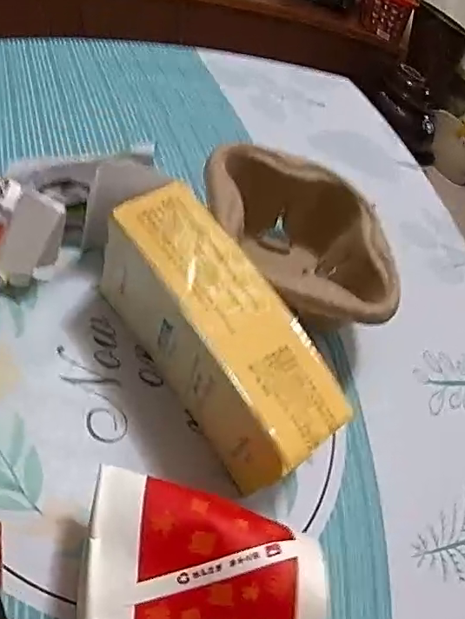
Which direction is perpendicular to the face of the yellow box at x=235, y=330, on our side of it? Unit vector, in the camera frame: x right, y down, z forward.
x=0.33, y=-0.57, z=-0.75
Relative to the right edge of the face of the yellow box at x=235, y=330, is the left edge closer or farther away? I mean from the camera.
Closer
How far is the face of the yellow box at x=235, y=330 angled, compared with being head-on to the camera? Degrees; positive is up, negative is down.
35
